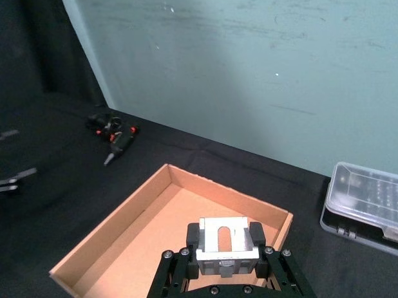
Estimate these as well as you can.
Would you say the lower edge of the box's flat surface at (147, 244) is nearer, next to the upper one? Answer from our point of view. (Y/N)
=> Y
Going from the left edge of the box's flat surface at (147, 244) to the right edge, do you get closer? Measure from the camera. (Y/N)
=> Y
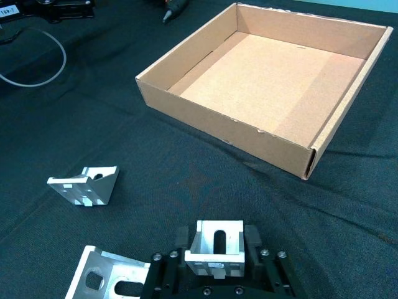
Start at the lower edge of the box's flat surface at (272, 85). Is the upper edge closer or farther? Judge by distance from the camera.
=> Farther.
